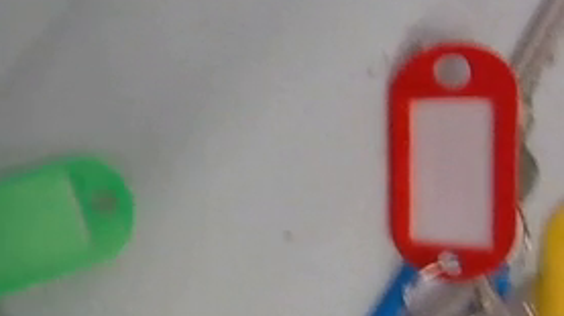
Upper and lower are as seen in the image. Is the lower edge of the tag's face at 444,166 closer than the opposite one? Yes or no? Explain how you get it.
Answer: Normal (right, down, forward): [-0.16, 0.13, -0.98]
Result: no
